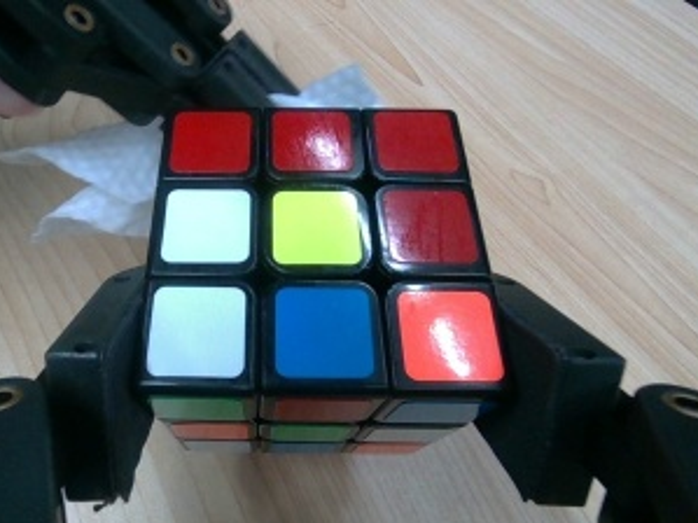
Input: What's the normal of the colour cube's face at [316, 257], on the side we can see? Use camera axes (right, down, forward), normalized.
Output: [0.15, -0.48, -0.87]
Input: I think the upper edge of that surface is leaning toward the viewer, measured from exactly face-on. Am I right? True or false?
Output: false
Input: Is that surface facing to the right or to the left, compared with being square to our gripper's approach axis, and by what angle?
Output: 1 degree to the left
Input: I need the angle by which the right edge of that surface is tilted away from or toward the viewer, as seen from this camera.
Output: 6 degrees away from the viewer
